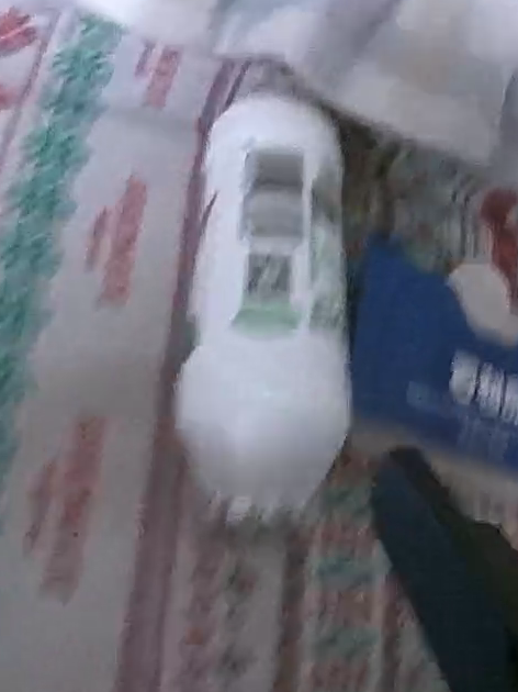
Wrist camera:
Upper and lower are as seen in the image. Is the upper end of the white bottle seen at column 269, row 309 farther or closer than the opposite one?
farther
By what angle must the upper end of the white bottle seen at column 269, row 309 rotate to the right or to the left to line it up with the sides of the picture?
turn it to the left by 3 deg
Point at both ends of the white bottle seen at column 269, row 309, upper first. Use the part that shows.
column 275, row 96 and column 254, row 522
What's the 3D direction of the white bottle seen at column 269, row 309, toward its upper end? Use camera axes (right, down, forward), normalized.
[0.05, -0.91, 0.42]
